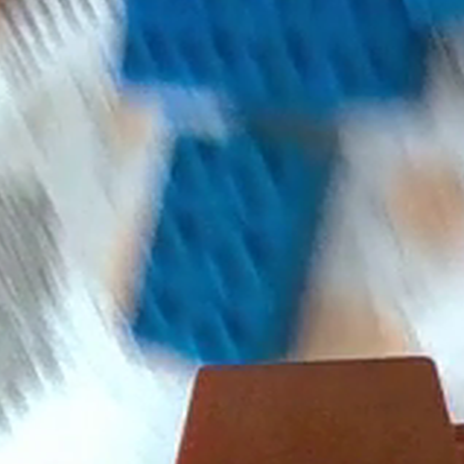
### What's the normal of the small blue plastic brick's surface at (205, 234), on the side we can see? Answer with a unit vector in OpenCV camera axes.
(-0.43, 0.02, -0.90)

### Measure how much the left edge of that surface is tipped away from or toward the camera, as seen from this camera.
27 degrees away

